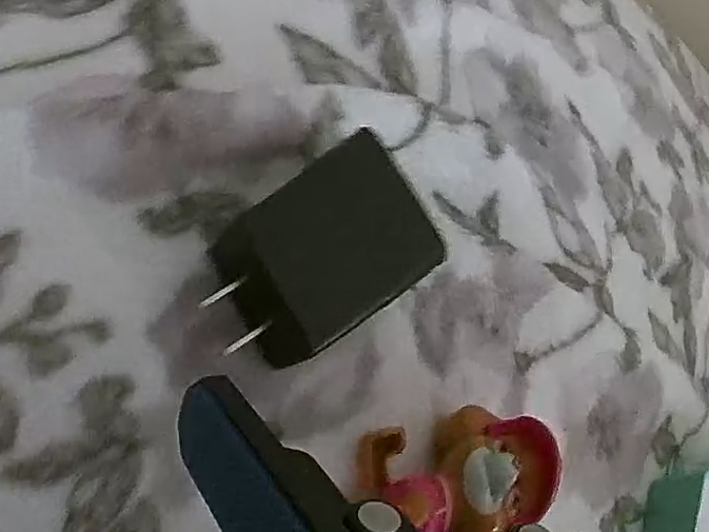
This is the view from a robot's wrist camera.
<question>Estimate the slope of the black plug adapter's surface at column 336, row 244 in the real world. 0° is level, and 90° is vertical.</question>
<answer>5°</answer>
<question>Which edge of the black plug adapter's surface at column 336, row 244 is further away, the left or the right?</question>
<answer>Right</answer>
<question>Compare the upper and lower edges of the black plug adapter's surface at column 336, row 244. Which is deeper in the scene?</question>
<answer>Upper</answer>
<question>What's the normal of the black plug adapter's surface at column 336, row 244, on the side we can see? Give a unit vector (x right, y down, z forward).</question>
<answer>(0.48, -0.24, -0.85)</answer>
